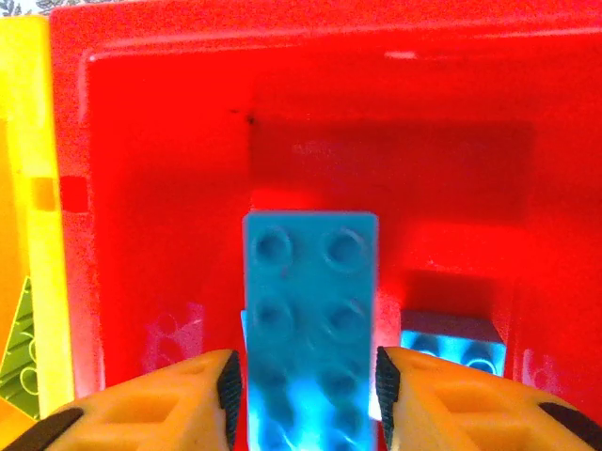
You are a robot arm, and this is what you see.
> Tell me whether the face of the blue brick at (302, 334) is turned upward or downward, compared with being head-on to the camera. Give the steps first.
Normal (right, down, forward): x=-0.11, y=0.09, z=-0.99
Result: down
